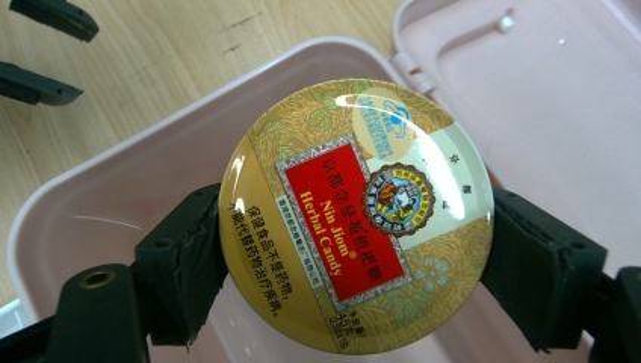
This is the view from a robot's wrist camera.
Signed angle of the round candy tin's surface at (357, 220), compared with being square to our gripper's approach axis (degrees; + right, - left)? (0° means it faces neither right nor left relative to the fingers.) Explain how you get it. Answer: Normal (right, down, forward): x=-0.02, y=0.02, z=-1.00
Fingers: x=-0.01, y=-0.31, z=0.95
Result: -1
